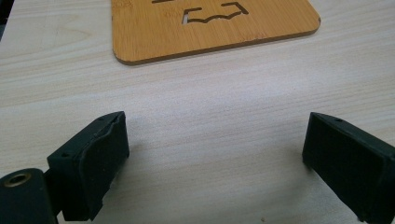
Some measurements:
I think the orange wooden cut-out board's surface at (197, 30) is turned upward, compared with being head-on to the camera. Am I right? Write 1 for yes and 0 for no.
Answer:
1
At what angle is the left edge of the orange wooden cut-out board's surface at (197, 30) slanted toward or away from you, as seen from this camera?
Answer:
away from me by 1°
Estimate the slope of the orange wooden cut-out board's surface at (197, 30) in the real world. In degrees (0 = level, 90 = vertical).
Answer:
2°
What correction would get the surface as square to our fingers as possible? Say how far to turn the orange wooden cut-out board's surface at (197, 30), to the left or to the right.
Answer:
turn it to the right by 1°
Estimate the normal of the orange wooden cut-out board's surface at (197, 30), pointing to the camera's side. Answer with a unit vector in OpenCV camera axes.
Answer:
[-0.01, -0.46, -0.89]
